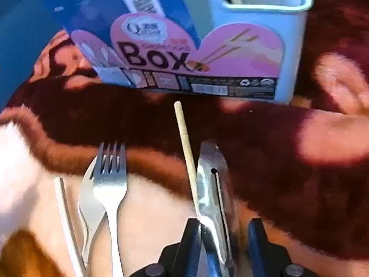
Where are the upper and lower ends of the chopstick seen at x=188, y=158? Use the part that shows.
x=177, y=100 and x=199, y=215
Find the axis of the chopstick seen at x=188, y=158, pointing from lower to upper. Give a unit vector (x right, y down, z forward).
[-0.15, -0.81, 0.56]
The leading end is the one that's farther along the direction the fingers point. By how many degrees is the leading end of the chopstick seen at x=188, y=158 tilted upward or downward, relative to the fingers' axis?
49 deg up
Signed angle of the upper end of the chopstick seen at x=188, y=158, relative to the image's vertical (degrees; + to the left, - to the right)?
11
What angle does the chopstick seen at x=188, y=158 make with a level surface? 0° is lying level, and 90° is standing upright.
0 deg
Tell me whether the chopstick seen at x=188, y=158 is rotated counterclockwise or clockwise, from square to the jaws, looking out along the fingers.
CCW
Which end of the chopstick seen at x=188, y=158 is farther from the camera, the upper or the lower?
Upper
